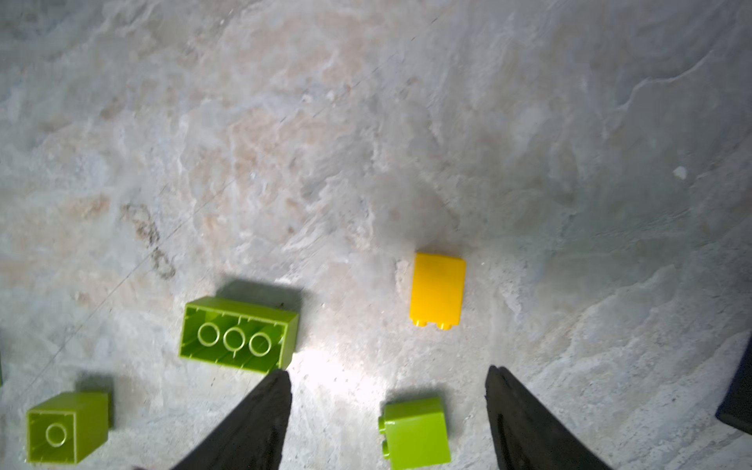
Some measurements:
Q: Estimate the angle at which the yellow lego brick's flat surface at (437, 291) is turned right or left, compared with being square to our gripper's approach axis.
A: 0 degrees
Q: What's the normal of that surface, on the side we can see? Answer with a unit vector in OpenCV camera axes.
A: (-0.03, 0.04, -1.00)
